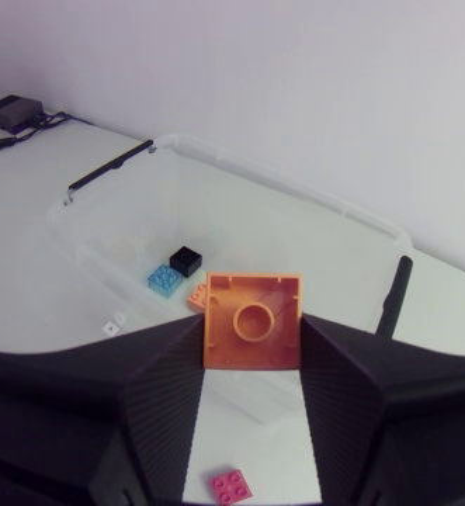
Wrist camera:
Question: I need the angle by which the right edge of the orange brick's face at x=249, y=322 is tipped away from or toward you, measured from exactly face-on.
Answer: 0 deg

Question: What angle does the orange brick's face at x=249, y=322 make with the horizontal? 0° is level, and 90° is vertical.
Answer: 28 deg

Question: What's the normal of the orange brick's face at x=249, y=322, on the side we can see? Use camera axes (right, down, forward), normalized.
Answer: (-0.05, -0.26, -0.96)

